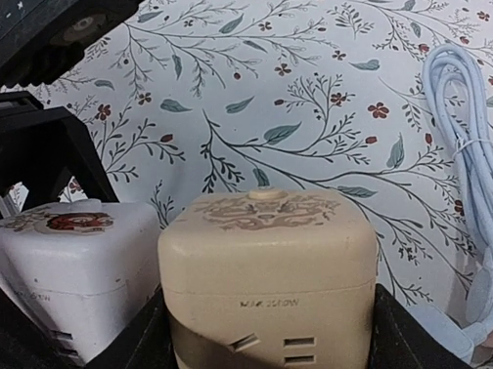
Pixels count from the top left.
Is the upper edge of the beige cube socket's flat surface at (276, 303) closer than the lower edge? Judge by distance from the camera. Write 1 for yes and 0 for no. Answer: 1
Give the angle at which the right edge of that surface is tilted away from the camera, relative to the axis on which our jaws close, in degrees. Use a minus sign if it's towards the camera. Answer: 1
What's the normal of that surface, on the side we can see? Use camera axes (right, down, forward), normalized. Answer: x=-0.06, y=0.14, z=-0.99
